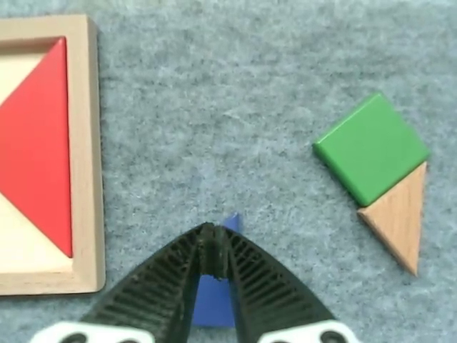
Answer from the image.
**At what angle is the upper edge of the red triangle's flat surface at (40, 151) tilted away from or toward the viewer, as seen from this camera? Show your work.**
Normal (right, down, forward): [-0.04, -0.03, -1.00]
Result: 6 degrees away from the viewer.

